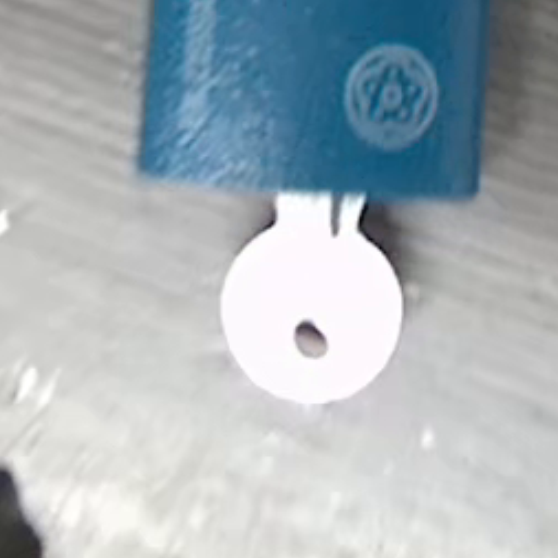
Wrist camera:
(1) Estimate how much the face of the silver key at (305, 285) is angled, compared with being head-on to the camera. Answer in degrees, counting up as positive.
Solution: -20
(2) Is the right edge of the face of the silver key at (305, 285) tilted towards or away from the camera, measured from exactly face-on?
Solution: towards
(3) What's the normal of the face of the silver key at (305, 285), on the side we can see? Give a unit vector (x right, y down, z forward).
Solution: [-0.19, 0.33, -0.92]
